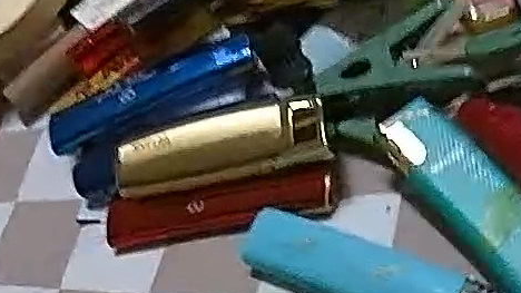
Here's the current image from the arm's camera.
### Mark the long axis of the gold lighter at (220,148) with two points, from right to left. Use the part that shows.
(327,126) and (113,175)

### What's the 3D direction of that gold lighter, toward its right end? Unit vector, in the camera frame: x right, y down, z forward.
(0.91, -0.20, -0.37)

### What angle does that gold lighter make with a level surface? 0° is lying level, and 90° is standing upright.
3°

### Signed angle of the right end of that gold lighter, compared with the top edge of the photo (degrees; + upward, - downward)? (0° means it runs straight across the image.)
13

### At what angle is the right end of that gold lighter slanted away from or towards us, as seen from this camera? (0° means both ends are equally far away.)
towards us by 25°

